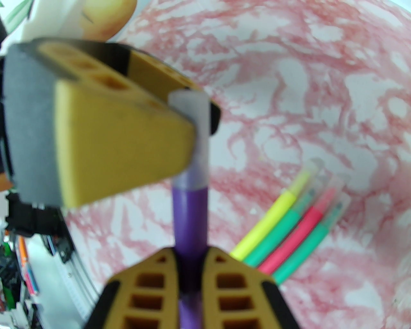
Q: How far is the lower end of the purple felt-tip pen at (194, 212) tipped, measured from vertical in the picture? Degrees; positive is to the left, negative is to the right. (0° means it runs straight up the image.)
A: 4
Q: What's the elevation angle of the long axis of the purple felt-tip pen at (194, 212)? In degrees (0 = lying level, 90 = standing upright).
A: 18°
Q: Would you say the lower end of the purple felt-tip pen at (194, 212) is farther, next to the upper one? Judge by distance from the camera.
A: yes
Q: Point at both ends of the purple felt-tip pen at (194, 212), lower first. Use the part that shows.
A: (186, 328) and (200, 90)
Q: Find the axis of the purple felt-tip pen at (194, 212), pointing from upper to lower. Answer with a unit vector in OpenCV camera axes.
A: (-0.06, 0.99, 0.12)
